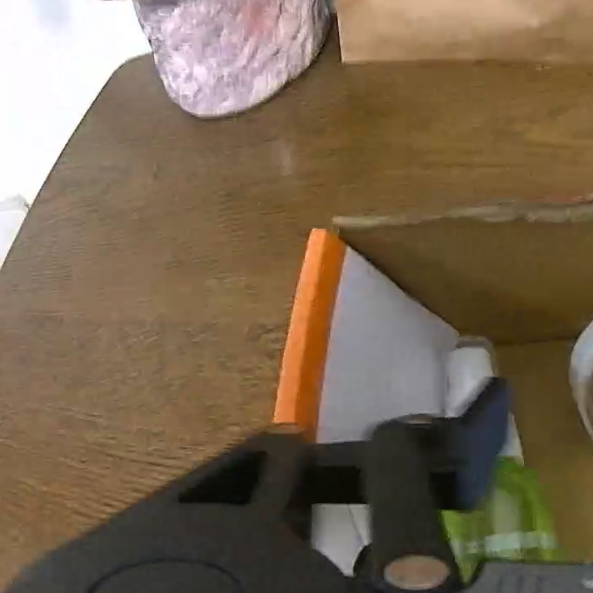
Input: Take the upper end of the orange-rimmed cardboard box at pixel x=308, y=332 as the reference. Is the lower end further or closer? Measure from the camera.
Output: closer
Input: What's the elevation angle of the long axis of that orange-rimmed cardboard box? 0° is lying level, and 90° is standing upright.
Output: 1 deg
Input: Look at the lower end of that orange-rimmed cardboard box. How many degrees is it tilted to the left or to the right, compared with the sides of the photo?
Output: 10 deg left
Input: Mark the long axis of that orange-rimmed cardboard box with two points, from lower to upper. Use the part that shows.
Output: x=292, y=435 and x=329, y=230
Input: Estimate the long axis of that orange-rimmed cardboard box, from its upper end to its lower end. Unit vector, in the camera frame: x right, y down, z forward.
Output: [-0.20, 0.85, -0.48]
